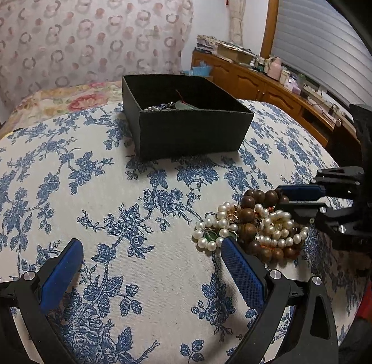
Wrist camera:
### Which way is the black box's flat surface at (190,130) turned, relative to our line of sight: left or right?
right

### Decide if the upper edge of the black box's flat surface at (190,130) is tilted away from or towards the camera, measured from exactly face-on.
towards

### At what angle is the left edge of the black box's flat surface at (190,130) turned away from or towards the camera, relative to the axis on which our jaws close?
towards by 14 degrees

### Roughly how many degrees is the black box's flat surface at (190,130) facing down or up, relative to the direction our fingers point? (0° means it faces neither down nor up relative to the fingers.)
down by 39 degrees

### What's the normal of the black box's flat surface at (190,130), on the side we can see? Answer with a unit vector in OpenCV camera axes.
x=0.35, y=0.76, z=-0.54

